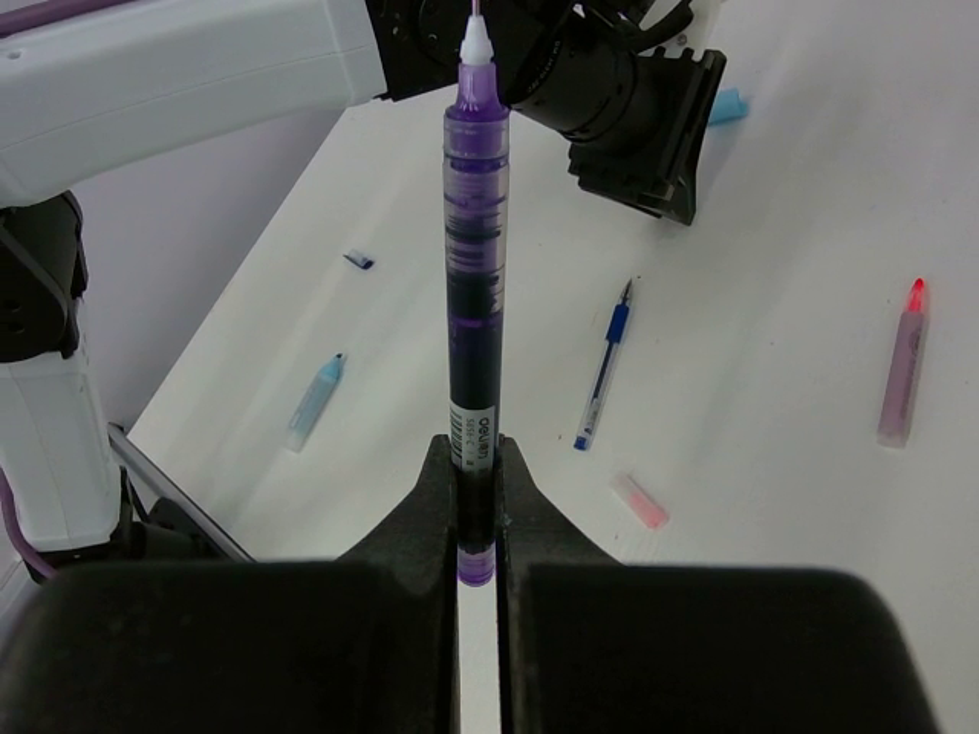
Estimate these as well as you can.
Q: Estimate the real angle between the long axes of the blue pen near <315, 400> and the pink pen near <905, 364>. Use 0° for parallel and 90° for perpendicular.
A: 7°
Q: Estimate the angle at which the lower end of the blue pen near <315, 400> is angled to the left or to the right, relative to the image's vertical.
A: left by 29°
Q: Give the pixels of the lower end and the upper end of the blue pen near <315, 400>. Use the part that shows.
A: <288, 448> and <341, 353>
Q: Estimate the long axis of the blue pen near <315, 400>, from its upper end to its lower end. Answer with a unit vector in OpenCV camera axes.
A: [-0.44, 0.88, -0.20]
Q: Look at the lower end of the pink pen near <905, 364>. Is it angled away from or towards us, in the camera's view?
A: towards
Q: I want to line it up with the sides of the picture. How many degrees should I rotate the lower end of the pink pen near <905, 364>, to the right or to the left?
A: turn it right by 10°
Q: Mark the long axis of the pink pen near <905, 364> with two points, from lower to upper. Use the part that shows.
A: <891, 447> and <920, 279>
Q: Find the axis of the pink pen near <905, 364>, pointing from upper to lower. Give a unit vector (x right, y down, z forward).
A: [-0.35, 0.89, -0.28]
